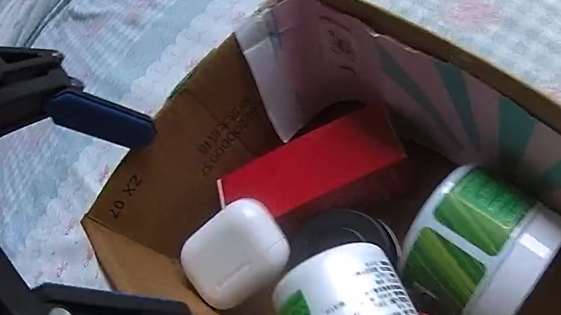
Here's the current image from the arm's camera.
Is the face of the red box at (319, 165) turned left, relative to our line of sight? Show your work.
Normal (right, down, forward): [-0.42, -0.47, -0.78]
Result: Yes.
